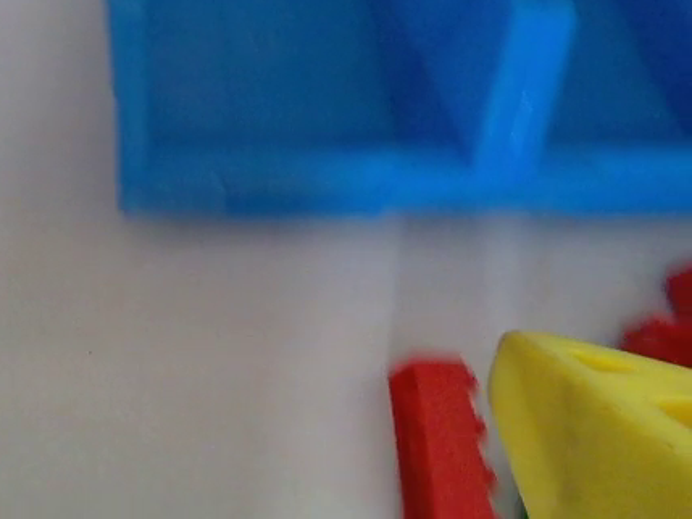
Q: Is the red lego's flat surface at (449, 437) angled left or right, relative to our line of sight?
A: right
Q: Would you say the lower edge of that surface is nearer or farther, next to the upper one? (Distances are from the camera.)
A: nearer
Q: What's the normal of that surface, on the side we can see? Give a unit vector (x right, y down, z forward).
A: [0.25, -0.36, -0.90]
